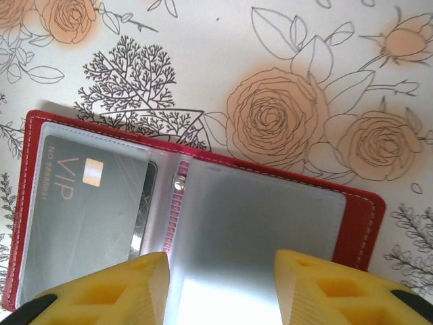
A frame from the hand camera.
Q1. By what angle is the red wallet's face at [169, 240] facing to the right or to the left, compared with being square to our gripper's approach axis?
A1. 8 deg to the left

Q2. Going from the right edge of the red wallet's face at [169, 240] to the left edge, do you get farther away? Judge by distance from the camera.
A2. yes

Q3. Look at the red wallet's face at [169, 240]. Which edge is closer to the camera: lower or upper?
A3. the upper edge

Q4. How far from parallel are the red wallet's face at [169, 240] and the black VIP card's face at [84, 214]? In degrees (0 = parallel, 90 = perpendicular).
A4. 3 deg

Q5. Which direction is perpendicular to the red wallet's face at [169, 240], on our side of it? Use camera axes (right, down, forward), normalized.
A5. [-0.14, 0.11, -0.98]

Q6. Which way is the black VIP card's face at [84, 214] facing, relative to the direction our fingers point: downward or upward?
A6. upward

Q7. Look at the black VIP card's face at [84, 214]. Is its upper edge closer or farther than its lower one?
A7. closer

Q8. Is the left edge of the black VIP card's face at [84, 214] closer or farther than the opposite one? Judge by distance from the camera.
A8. farther

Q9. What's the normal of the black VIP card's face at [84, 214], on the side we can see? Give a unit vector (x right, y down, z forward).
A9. [-0.19, 0.10, -0.98]

